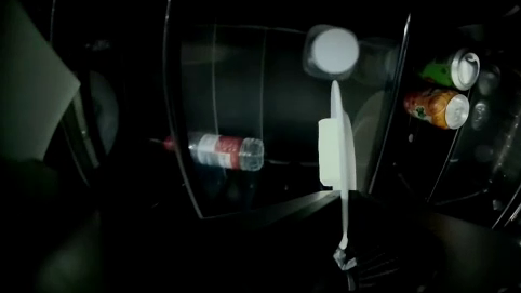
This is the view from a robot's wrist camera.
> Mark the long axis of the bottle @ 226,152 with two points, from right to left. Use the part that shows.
264,155 and 187,147
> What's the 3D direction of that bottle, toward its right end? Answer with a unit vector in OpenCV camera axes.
x=0.97, y=0.08, z=-0.24
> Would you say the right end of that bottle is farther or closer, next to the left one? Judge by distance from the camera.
closer
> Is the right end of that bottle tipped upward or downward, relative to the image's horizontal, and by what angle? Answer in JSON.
{"direction": "down", "degrees": 6}
